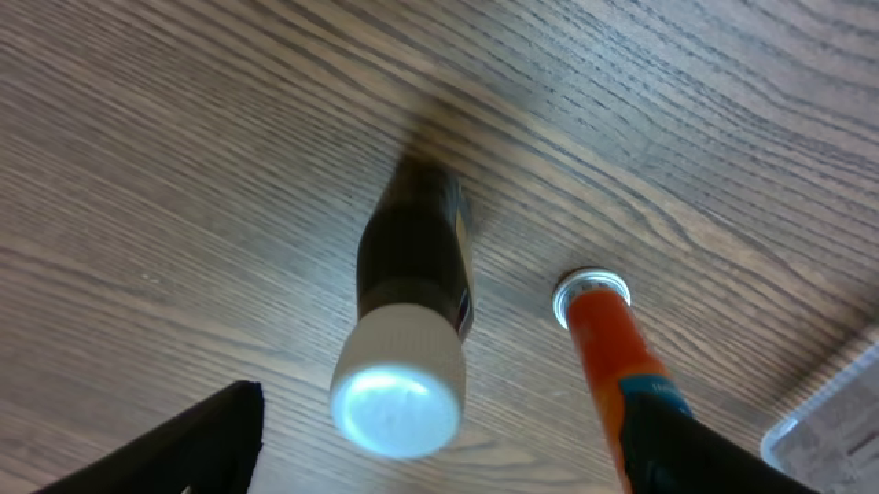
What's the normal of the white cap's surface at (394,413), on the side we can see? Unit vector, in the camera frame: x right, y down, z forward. [-0.06, 0.41, -0.91]
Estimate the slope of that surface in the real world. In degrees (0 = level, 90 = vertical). 2°
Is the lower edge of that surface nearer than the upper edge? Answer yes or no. no
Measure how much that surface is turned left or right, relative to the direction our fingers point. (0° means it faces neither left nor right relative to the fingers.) left by 3°
